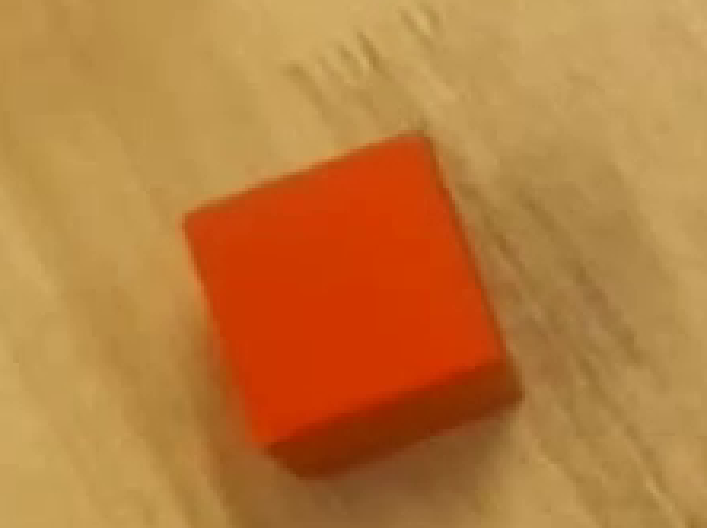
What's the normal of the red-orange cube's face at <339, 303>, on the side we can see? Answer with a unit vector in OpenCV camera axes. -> [-0.15, -0.25, -0.96]
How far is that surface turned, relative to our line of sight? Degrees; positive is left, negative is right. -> 9
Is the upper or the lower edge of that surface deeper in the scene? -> upper
